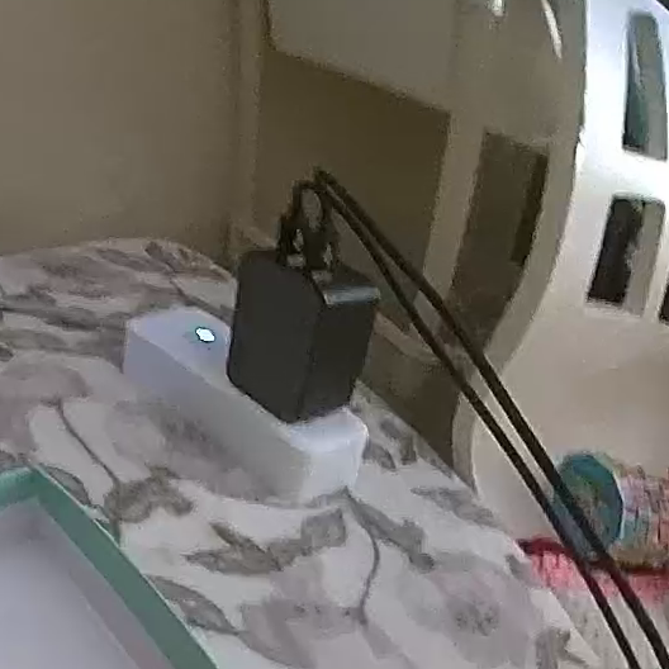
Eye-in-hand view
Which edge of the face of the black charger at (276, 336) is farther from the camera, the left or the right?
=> left
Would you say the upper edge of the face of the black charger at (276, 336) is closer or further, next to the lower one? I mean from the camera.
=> closer
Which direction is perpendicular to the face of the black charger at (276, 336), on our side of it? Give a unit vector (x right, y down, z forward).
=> x=-0.60, y=0.20, z=-0.77
